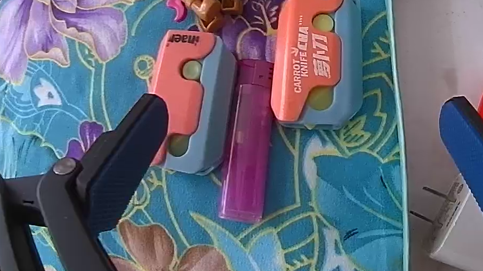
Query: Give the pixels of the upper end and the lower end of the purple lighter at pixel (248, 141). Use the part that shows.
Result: (258, 59) and (241, 221)
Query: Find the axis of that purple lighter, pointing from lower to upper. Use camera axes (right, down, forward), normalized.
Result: (0.13, -0.99, 0.10)
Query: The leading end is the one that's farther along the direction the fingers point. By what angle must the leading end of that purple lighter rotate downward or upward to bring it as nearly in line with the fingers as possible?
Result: turn it down by 44°
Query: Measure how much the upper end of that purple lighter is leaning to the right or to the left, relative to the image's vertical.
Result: right by 6°
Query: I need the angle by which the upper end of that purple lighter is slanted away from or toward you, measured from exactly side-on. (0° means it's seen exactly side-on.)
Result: away by 5°
